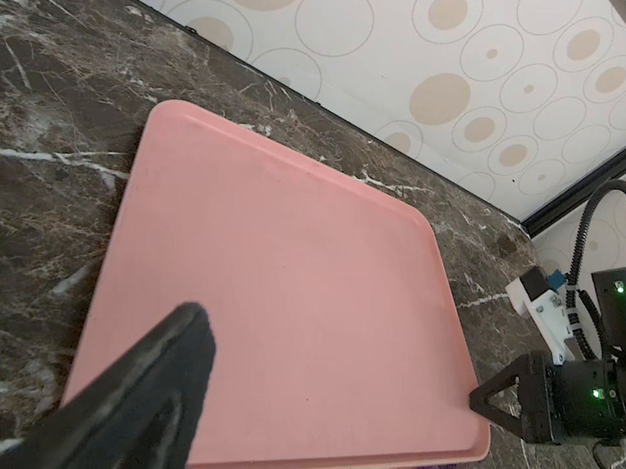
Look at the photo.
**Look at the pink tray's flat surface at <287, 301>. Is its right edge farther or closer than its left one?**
Farther

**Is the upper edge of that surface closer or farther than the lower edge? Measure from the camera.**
Farther

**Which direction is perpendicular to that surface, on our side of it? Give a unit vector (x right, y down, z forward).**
(0.61, -0.48, -0.64)

